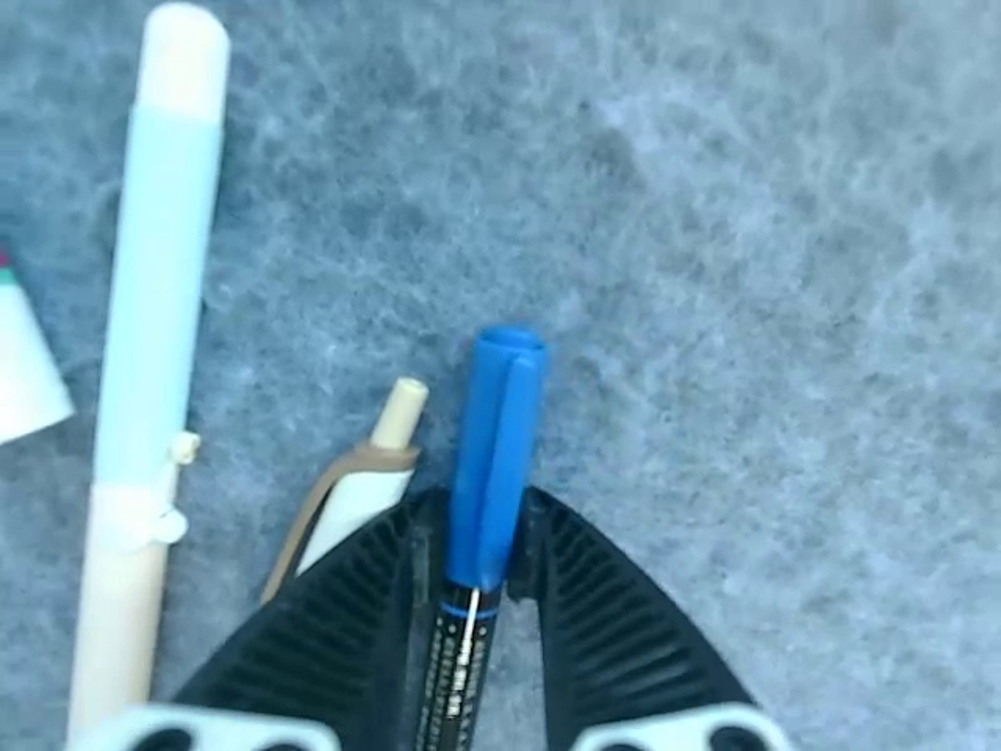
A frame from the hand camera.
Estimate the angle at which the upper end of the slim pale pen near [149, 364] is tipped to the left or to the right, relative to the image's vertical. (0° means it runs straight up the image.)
7° to the right.
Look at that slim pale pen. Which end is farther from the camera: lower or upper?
The lower end.
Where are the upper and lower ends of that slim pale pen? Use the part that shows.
[196, 6] and [103, 735]
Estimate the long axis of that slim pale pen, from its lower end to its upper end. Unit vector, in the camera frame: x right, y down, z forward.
x=0.22, y=-0.96, z=-0.19
